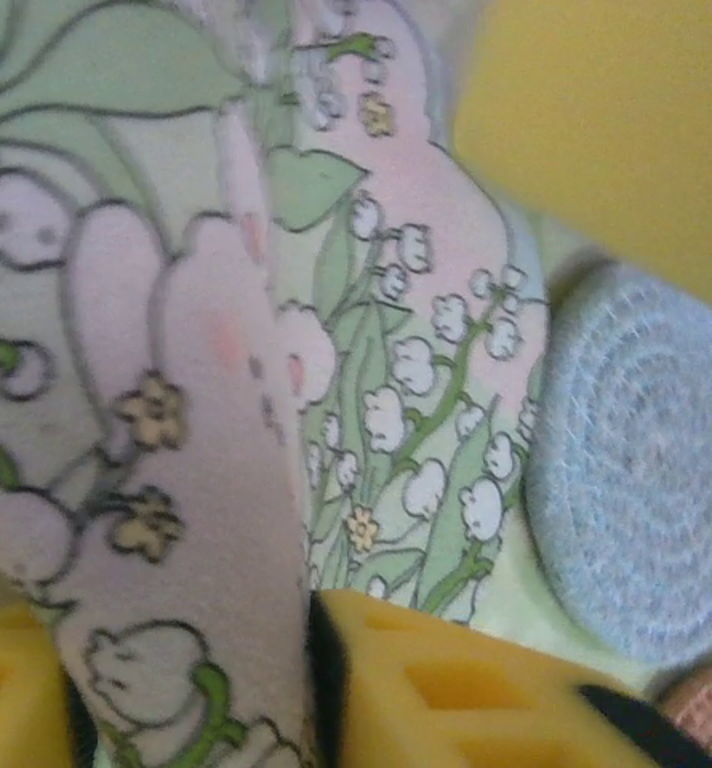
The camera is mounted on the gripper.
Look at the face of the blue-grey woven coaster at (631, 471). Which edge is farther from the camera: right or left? the right edge
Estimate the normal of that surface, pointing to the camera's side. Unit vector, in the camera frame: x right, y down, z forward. (0.66, -0.06, -0.75)
